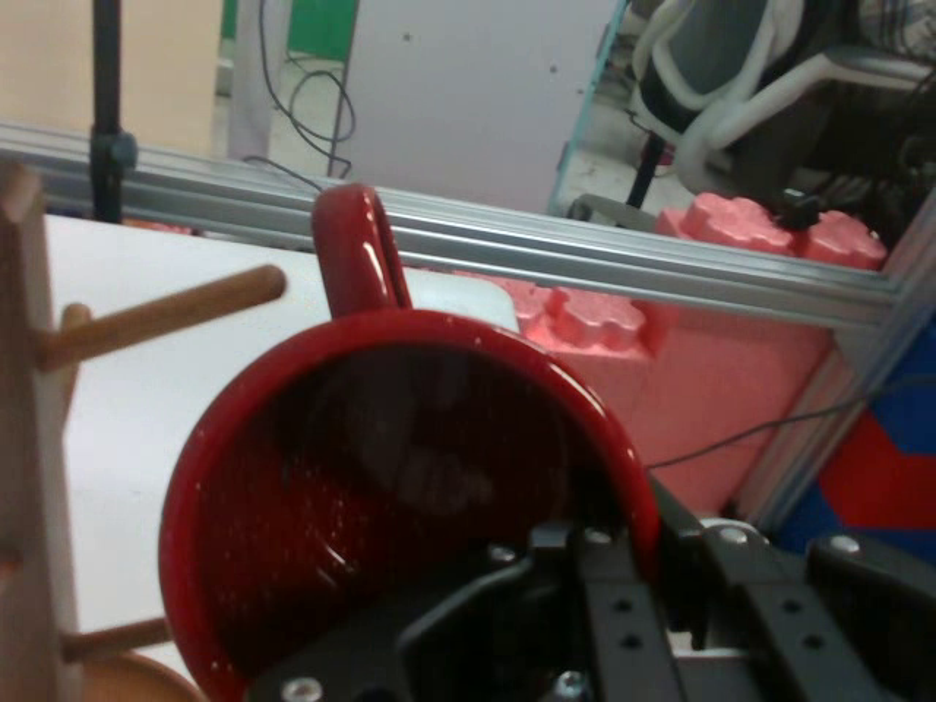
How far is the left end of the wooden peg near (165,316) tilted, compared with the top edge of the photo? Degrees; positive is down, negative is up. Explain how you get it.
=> Ends: left (35,359); right (285,277)
Result: 18
